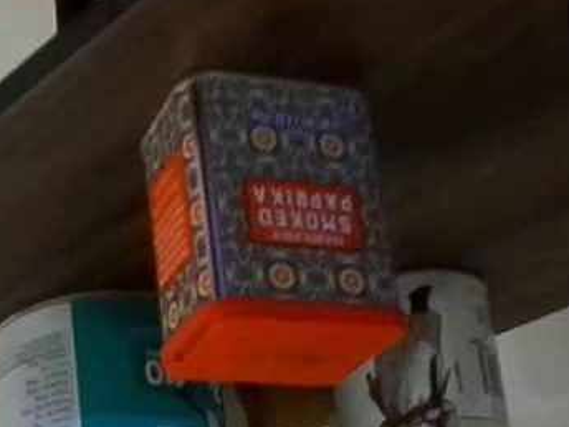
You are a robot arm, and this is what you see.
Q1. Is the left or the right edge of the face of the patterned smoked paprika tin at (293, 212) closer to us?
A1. left

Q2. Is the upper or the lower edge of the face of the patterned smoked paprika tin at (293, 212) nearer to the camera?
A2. lower

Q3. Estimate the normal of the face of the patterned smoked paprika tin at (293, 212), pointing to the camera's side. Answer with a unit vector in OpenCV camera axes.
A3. x=0.48, y=-0.44, z=-0.76

